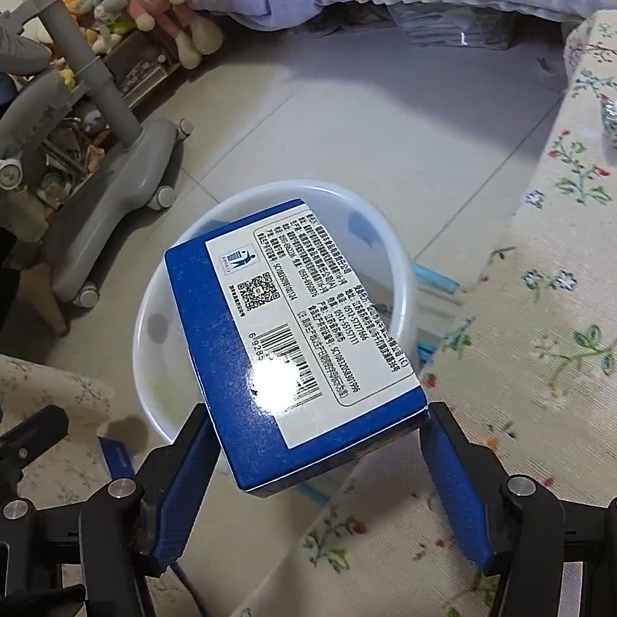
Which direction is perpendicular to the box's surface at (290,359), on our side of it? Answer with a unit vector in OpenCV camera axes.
(-0.07, -0.50, -0.86)
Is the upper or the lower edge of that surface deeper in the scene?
The upper edge
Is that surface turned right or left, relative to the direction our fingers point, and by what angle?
Left by 3°
